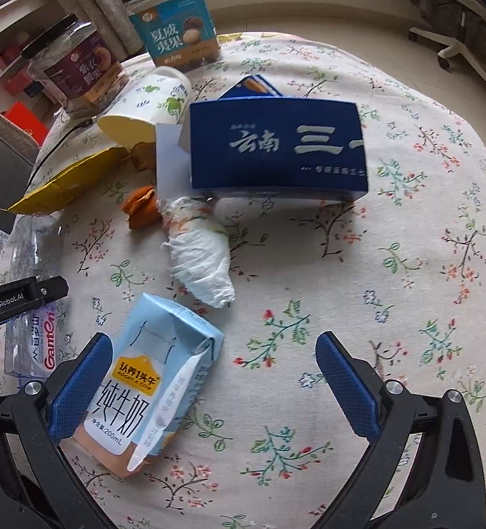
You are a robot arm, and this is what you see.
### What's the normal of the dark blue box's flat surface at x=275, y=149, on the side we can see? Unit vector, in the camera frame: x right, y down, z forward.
x=-0.08, y=0.26, z=-0.96

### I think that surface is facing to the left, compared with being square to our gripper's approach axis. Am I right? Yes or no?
yes

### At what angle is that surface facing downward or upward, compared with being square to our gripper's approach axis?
down by 1 degree

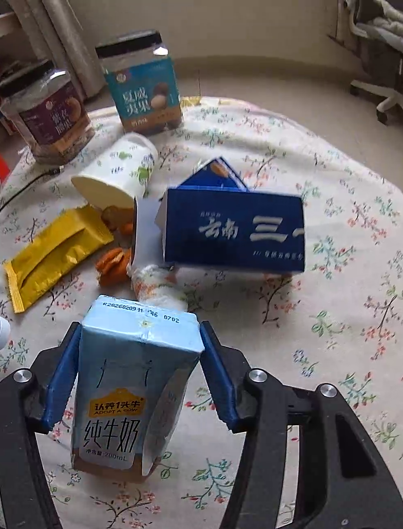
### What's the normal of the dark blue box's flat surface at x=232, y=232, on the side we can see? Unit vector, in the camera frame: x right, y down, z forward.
x=0.01, y=0.06, z=-1.00

